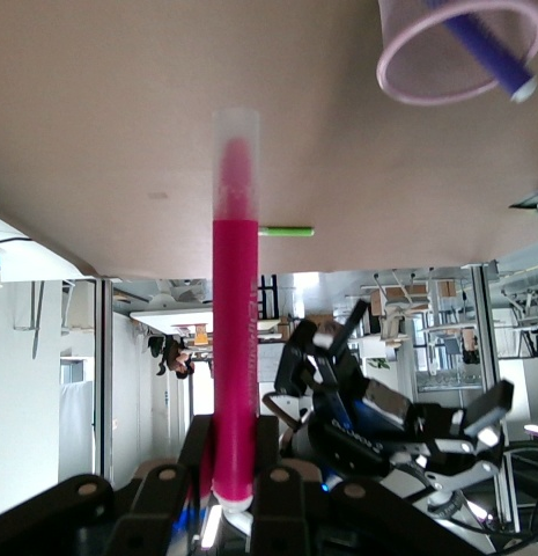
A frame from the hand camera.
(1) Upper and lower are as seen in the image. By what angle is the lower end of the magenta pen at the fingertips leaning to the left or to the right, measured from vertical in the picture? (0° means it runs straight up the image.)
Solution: 0°.
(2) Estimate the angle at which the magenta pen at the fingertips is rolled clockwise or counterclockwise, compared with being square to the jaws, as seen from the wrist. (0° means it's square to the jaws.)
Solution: 1° CW.
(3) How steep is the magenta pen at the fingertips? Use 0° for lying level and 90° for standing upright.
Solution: 79°.
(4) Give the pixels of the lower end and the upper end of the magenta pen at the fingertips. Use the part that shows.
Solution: (234, 511) and (235, 108)
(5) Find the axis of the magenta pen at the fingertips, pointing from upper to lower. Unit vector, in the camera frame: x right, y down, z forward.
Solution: x=0.00, y=1.00, z=0.01
